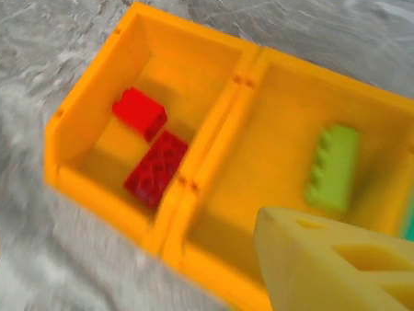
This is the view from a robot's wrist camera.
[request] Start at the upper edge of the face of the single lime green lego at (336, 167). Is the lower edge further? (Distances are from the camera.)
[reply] No
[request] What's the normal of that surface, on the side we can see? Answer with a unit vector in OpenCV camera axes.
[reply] (-0.07, -0.30, -0.95)
